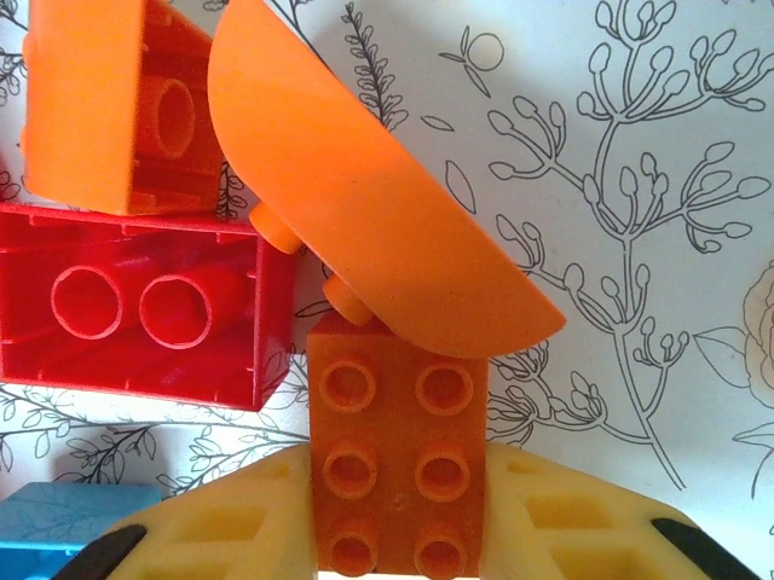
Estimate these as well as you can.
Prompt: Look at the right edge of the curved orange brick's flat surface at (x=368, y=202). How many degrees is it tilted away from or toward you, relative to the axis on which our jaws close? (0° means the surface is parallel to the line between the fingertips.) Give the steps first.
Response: Normal (right, down, forward): (-0.08, 0.19, -0.98)
Line between the fingertips: (1.00, -0.02, -0.01)
Result: 5 degrees toward

